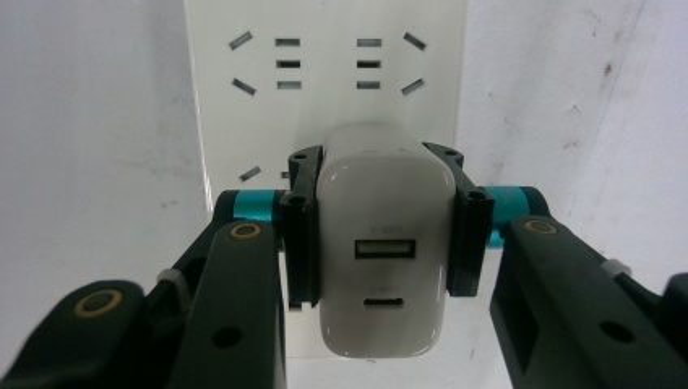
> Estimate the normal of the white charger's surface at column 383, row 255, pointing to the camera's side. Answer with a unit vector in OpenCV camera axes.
[0.00, 0.31, -0.95]
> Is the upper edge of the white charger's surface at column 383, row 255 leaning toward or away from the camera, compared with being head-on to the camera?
toward the camera
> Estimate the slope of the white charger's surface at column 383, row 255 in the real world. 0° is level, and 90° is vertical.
3 degrees
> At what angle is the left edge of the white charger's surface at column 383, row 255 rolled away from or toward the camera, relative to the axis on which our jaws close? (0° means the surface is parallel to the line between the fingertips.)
0 degrees
